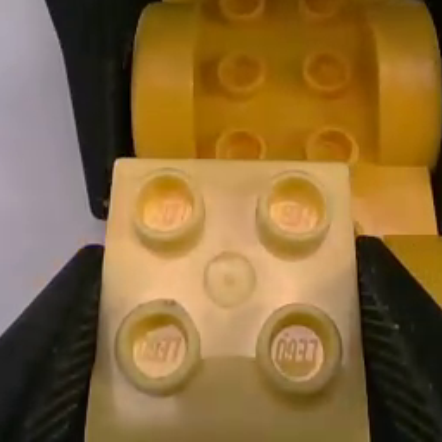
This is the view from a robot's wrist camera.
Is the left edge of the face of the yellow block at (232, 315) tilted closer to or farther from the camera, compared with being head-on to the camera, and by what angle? 2° farther
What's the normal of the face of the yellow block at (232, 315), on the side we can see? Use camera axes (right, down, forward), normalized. (-0.05, -0.25, -0.97)
